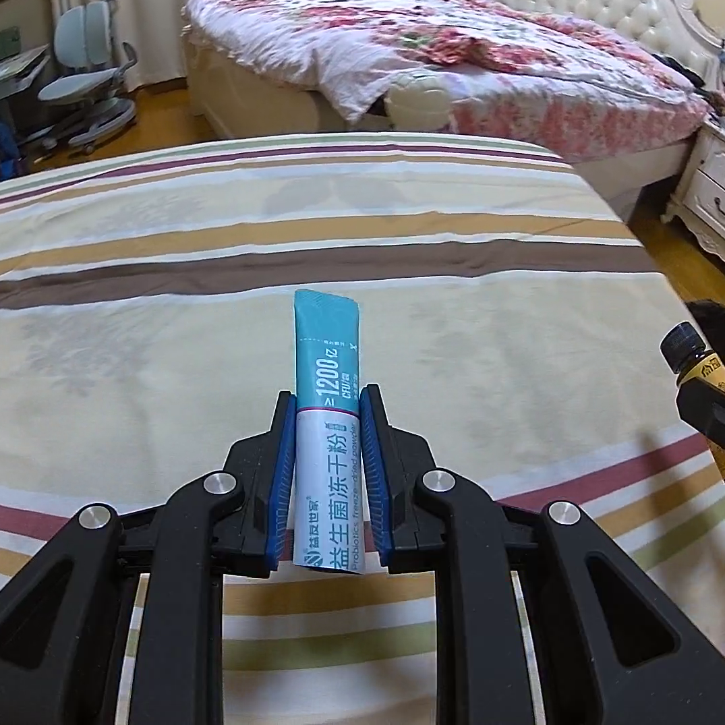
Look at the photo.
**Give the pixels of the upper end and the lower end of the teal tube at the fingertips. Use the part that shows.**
column 326, row 289 and column 327, row 573

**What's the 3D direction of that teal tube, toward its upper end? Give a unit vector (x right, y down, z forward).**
x=-0.06, y=-0.82, z=0.57

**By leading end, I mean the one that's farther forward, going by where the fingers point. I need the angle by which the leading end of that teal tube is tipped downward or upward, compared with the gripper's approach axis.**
31° upward

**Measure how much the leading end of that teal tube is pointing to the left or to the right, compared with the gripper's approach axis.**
0°

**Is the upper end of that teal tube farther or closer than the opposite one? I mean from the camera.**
Farther

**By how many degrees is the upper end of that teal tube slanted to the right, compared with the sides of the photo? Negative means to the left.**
0

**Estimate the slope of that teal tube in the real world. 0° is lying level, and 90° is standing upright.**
1°

